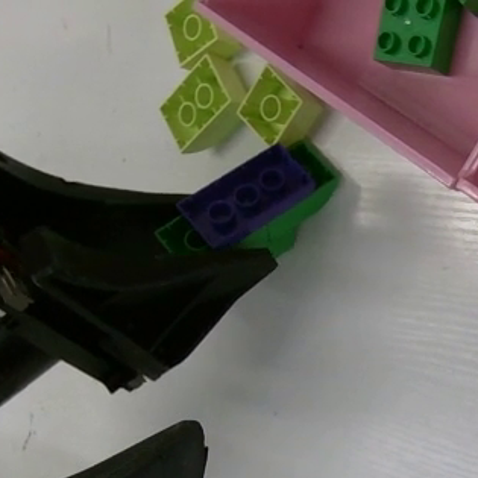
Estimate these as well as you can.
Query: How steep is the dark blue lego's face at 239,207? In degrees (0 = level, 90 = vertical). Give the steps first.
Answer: Normal (right, down, forward): [-0.12, -0.41, -0.91]
Up: [-0.66, 0.02, -0.75]
Result: 42°
